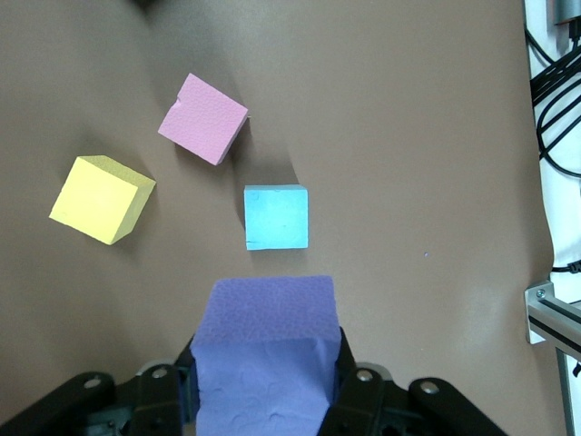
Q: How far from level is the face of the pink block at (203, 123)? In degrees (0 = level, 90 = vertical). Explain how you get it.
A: Normal (right, down, forward): [0.09, 0.19, -0.98]
Up: [0.10, 0.18, -0.98]
Result: 1°
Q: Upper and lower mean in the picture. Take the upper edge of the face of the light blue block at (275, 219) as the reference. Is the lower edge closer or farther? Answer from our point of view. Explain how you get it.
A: Normal (right, down, forward): [0.09, 0.17, -0.98]
Result: Farther
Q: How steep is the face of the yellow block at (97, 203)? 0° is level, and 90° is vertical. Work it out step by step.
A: Normal (right, down, forward): [0.12, 0.16, -0.98]
Up: [0.10, 0.18, -0.98]
Result: 1°
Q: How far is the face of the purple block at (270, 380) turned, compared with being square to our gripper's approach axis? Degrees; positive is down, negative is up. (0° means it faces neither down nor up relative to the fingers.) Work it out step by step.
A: Normal (right, down, forward): [0.01, 0.20, -0.98]
Fingers: [0.01, -0.08, 1.00]
Result: 7
